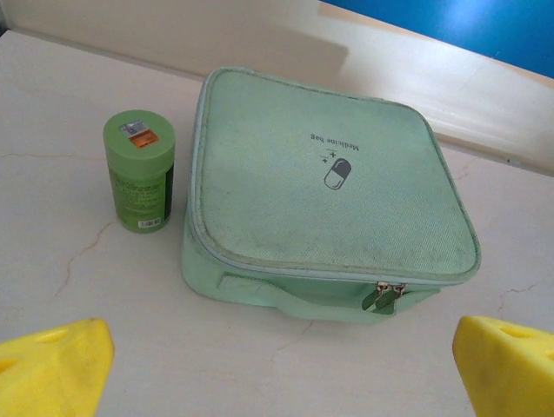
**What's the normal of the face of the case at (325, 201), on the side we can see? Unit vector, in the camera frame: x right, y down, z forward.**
x=0.28, y=-0.54, z=-0.80

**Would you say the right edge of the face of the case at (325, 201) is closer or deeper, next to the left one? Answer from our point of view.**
deeper

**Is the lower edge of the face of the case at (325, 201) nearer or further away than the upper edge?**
nearer

